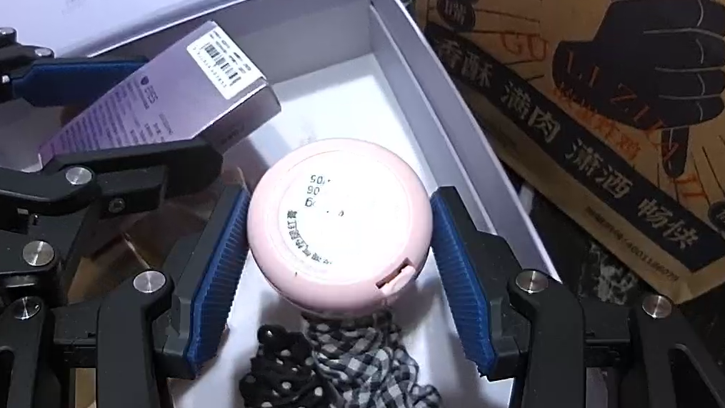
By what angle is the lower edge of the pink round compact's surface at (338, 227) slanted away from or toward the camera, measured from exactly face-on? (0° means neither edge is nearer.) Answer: Toward by 17°
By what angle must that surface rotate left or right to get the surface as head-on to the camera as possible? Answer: Turn it right by 4°
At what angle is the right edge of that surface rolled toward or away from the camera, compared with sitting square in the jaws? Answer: Toward by 4°
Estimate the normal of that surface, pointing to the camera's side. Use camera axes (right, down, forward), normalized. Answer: (-0.02, -0.35, -0.94)
